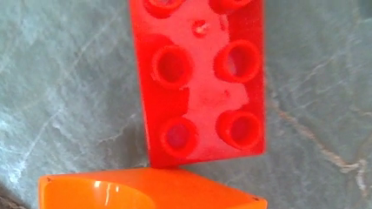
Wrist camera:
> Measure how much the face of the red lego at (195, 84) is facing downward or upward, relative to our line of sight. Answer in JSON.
{"direction": "down", "degrees": 1}
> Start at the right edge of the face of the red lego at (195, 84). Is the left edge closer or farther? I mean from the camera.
closer
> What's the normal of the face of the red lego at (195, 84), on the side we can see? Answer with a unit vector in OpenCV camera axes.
(0.15, 0.07, -0.99)
